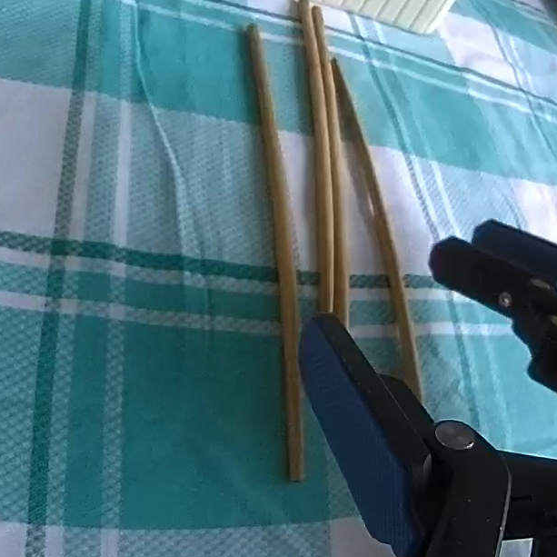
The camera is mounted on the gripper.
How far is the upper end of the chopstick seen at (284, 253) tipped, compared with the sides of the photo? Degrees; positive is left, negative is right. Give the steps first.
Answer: Ends: upper (254, 25); lower (295, 481)
Result: 5
